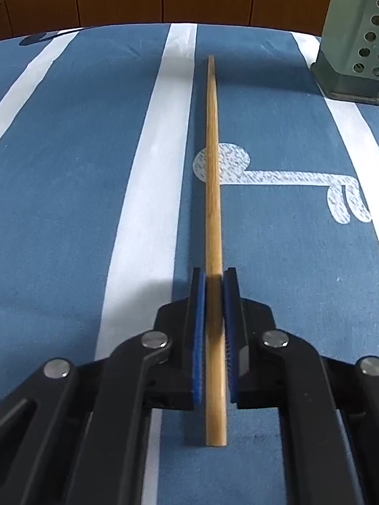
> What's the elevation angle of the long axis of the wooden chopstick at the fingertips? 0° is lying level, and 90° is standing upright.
2 deg
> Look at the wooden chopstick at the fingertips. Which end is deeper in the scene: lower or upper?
the upper end
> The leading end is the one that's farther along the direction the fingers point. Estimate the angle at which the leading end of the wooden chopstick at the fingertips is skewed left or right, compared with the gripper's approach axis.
0 deg
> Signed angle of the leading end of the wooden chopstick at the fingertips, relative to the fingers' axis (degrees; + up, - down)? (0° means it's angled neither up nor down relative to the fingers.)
34
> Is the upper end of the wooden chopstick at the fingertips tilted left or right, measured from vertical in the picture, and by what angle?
1 deg left
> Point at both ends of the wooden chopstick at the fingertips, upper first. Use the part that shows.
(211, 55) and (216, 446)
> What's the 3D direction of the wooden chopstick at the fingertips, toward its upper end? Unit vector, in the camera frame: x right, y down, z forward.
(0.03, -0.86, 0.51)
